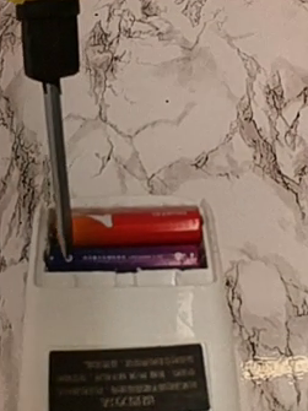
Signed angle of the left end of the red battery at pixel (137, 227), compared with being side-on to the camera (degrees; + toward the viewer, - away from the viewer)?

4

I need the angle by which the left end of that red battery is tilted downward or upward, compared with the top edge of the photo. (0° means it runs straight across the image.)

downward by 1 degree

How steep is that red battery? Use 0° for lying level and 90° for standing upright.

18 degrees

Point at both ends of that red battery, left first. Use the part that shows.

(73, 228) and (202, 226)

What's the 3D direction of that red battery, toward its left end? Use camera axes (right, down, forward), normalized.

x=-0.99, y=0.02, z=-0.10

